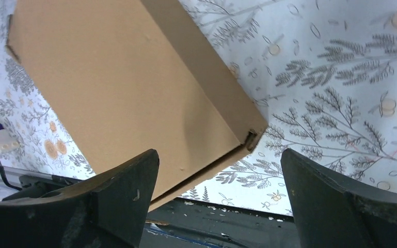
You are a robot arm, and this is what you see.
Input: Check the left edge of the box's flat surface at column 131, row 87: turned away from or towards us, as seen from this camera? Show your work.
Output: Normal (right, down, forward): x=-0.50, y=0.26, z=-0.82
Result: away
